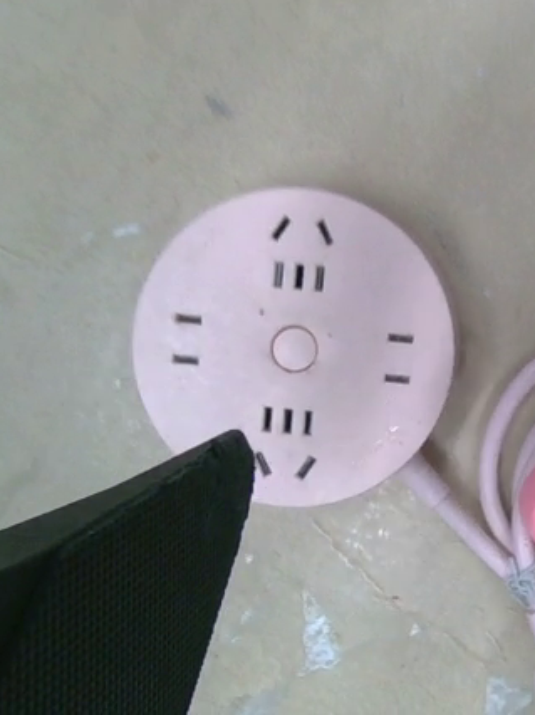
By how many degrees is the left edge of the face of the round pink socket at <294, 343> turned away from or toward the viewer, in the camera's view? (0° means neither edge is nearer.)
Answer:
away from the viewer by 15 deg
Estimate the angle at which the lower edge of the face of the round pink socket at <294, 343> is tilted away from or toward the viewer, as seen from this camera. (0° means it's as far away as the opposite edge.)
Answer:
away from the viewer by 4 deg
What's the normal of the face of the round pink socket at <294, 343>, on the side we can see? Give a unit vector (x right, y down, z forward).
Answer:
(-0.29, 0.09, -0.95)
